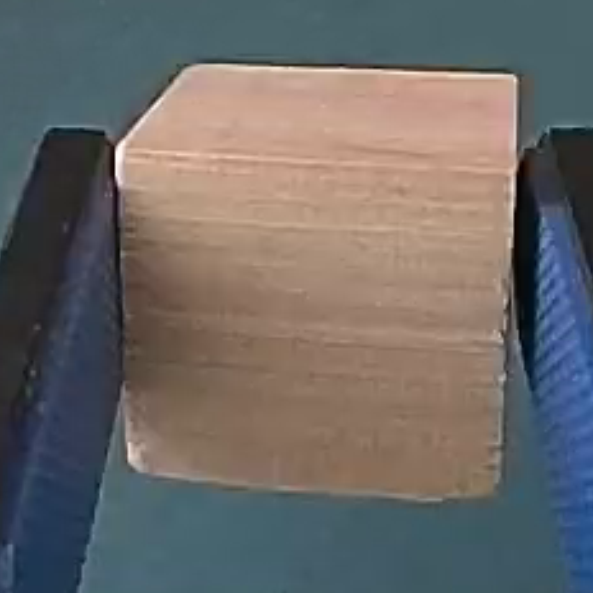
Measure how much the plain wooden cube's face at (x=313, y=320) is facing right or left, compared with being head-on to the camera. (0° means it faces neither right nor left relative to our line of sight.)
11° left

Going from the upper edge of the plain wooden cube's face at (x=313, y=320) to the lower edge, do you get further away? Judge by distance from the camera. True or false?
true

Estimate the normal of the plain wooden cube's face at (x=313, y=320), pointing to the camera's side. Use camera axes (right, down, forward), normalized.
[-0.16, 0.56, -0.81]

